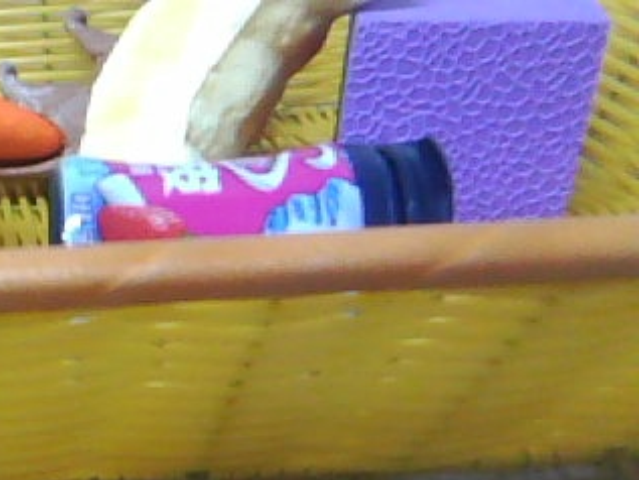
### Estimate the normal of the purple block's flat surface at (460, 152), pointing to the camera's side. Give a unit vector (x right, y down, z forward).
x=0.01, y=0.38, z=-0.92

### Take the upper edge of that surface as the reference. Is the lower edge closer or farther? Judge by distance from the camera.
farther

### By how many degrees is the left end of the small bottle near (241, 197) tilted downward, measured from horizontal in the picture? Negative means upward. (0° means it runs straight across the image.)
4

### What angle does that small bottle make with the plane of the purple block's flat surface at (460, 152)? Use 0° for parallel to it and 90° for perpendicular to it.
15 degrees

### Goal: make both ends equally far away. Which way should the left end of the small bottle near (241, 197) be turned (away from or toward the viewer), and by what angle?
turn it away from the viewer by 12 degrees

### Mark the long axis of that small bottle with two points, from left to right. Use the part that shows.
(49, 210) and (454, 182)

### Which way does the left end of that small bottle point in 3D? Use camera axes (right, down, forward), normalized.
x=-0.96, y=0.03, z=-0.27

